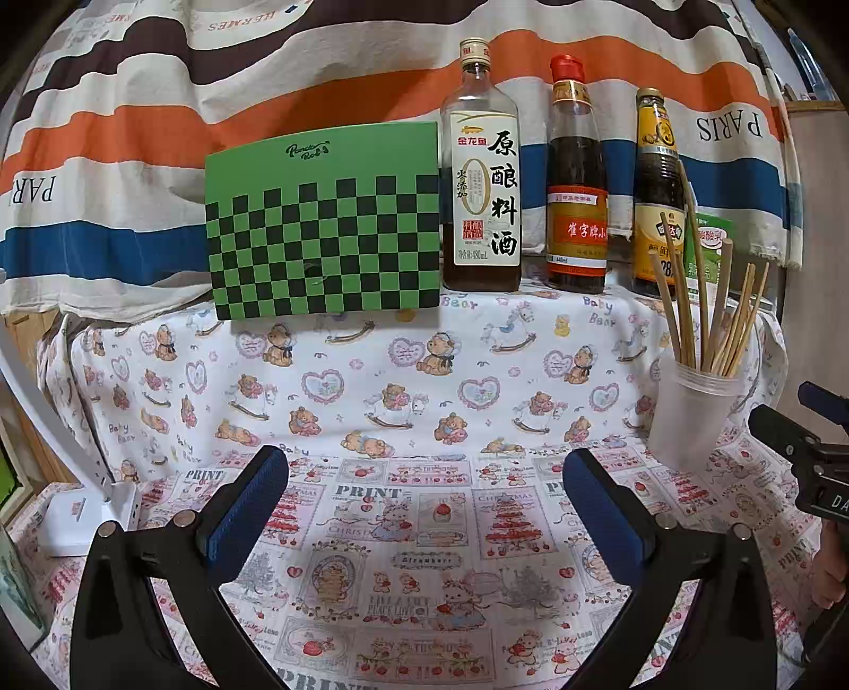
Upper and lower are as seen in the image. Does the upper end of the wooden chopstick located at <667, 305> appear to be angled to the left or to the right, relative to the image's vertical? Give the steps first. Ends: upper <651, 249>; lower <678, 362>
Result: left
